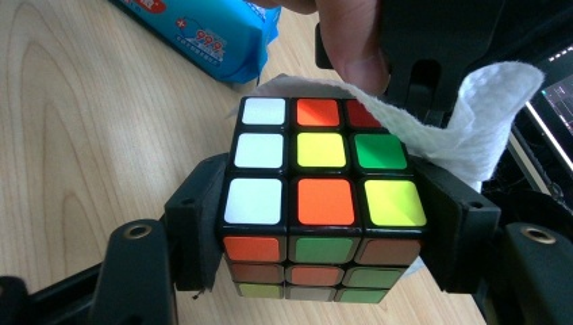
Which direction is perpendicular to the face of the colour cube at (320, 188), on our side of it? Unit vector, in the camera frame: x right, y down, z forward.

(0.01, -0.61, -0.79)

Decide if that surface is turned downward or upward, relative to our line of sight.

Upward.

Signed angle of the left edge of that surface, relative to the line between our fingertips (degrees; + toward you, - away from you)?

0

